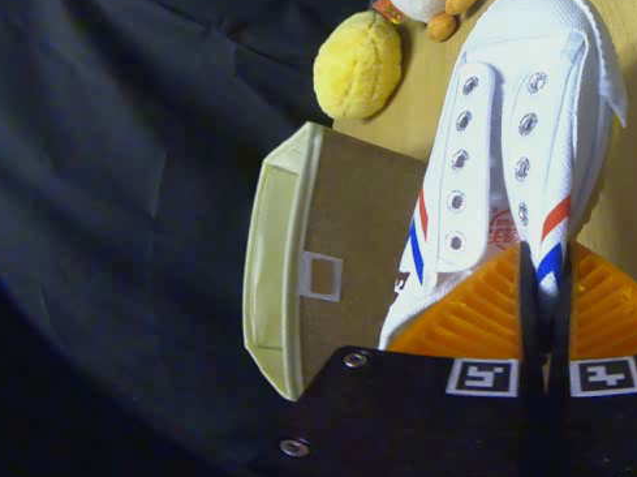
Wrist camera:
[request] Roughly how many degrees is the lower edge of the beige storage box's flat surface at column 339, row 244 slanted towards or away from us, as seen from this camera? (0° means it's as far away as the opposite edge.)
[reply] towards by 2 degrees
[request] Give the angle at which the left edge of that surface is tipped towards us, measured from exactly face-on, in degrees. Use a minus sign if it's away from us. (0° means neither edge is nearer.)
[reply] 18
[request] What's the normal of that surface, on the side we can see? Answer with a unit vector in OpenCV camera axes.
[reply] [0.27, -0.04, -0.96]
